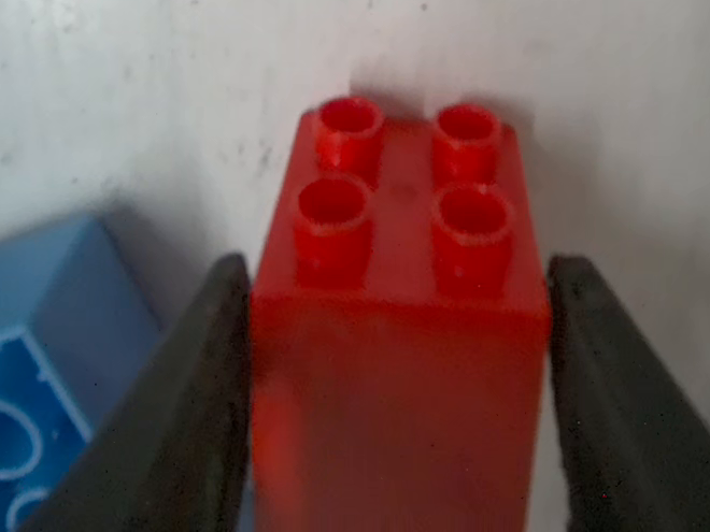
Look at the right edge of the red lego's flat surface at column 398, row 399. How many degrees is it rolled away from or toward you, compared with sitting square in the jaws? Toward me by 3 degrees.
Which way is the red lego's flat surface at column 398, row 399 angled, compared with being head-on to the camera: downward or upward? Downward.
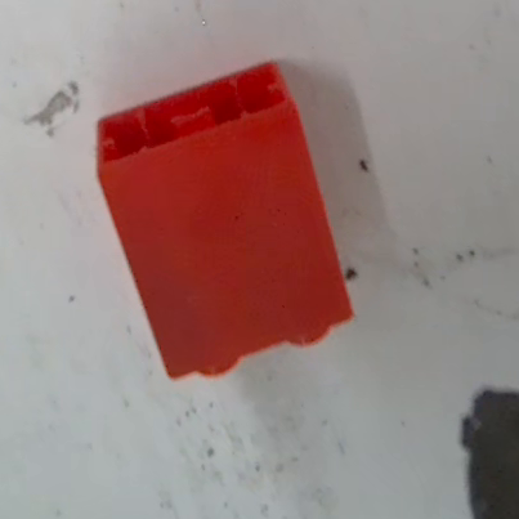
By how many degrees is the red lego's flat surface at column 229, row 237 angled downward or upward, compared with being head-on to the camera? Downward by 33 degrees.
